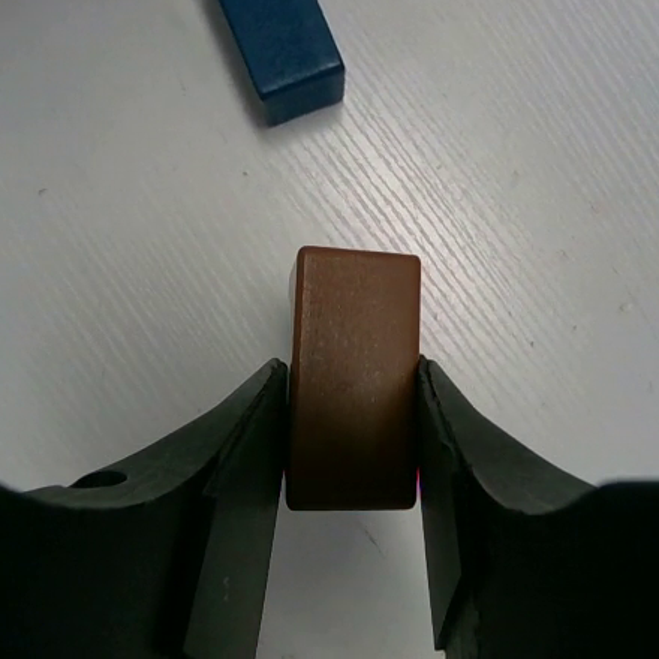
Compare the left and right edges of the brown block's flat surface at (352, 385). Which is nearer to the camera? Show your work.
Normal (right, down, forward): (0.12, -0.10, -0.99)
Result: Left

